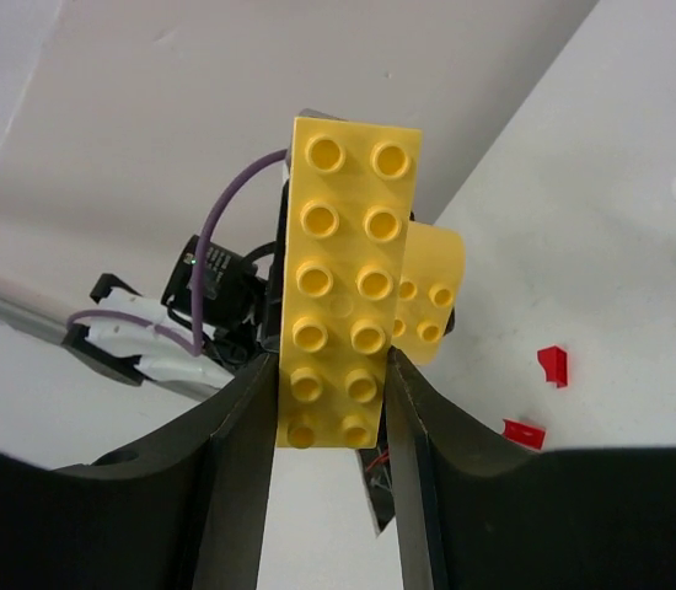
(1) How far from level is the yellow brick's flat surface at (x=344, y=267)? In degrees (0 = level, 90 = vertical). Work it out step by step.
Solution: Normal (right, down, forward): (0.06, 0.30, -0.95)
Up: (-0.82, -0.45, -0.36)
Result: 81 degrees
